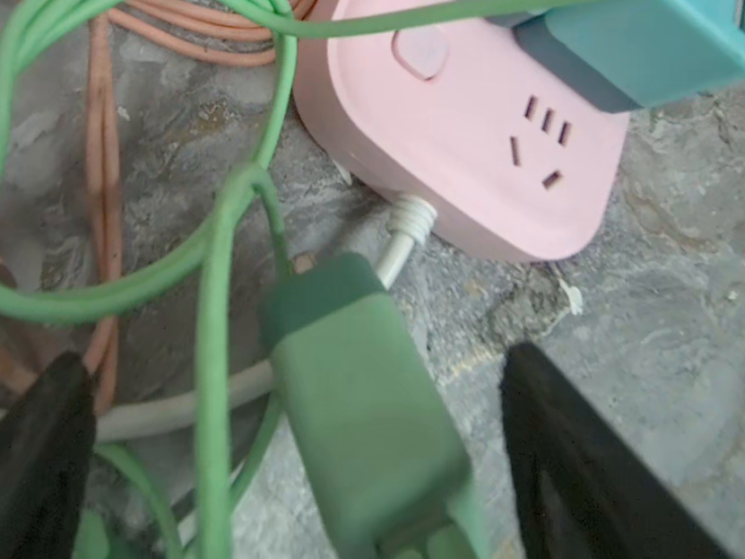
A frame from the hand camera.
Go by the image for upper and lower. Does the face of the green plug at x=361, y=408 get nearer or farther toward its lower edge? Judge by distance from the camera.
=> nearer
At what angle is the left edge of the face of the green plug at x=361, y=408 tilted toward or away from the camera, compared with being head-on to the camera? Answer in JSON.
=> {"direction": "away", "degrees": 5}
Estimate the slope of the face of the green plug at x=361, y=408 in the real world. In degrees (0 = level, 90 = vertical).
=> 40 degrees
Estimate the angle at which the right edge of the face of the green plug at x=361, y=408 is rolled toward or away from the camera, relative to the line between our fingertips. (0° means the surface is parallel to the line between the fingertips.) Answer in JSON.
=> {"direction": "toward", "degrees": 9}
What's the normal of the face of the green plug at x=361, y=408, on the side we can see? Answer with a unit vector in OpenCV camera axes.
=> [-0.06, -0.42, -0.91]
